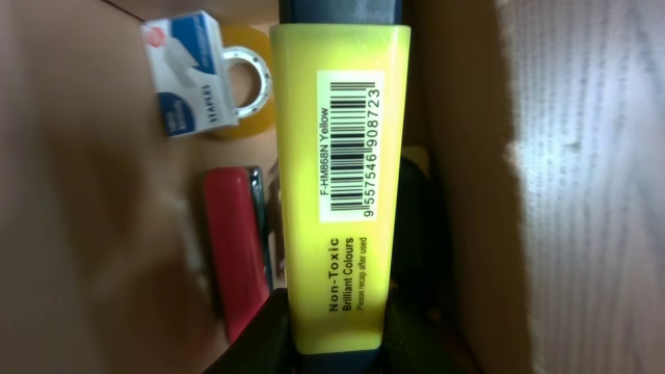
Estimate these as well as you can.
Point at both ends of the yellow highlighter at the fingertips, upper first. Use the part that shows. column 340, row 0 and column 335, row 372
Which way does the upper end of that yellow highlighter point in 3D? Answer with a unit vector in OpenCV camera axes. [0.01, -0.94, -0.34]
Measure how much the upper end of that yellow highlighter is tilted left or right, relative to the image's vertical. Right by 1°
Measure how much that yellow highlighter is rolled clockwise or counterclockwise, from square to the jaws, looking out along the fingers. 0°
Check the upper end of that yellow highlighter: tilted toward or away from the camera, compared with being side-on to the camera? Toward
